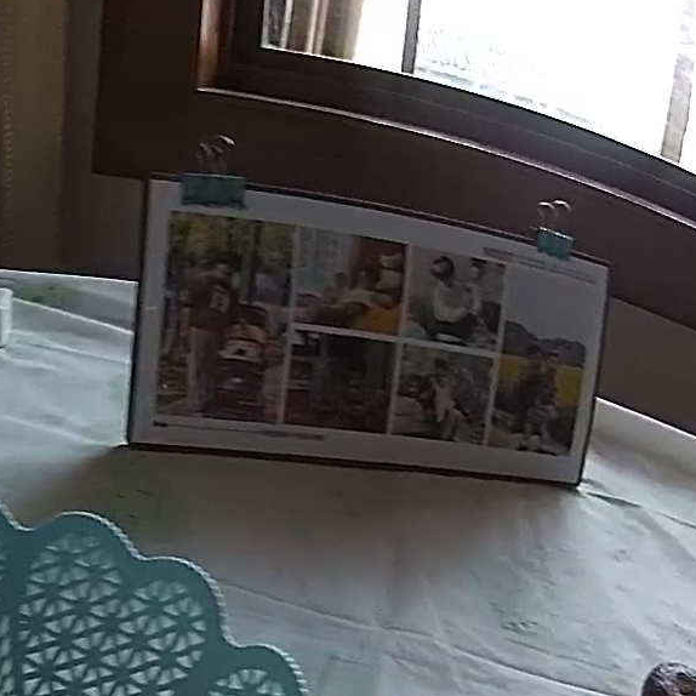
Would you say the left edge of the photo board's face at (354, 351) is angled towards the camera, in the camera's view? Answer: Yep
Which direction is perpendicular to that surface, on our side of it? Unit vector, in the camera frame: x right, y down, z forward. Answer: [0.34, 0.09, -0.94]
